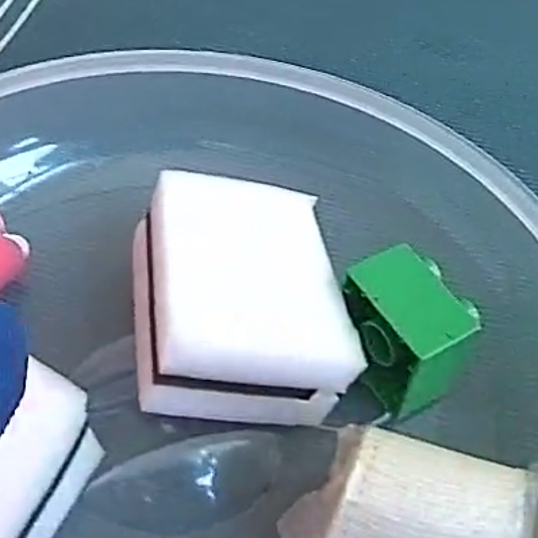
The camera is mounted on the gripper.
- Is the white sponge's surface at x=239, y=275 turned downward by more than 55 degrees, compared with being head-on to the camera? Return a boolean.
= False
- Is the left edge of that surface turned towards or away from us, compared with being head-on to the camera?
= Towards us.
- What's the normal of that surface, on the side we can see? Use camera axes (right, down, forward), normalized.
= (0.26, -0.64, -0.73)
